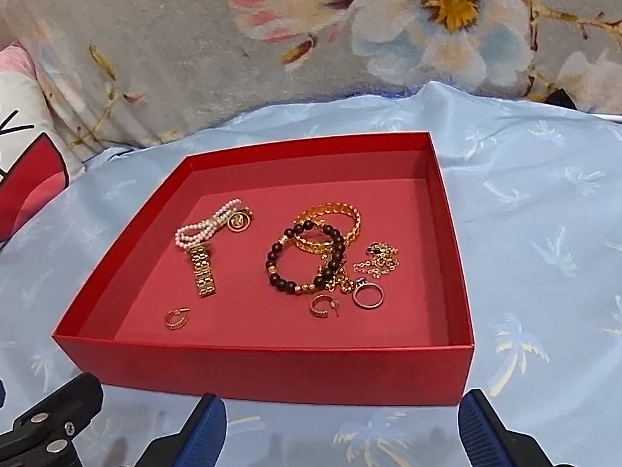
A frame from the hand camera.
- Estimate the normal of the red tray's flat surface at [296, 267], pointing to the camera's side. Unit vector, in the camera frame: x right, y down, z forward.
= (-0.17, -0.80, -0.58)
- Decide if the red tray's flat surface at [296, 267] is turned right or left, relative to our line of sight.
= left
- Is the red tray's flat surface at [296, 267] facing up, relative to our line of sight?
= yes
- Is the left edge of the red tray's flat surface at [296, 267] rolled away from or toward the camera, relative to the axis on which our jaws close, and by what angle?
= away from the camera by 7°
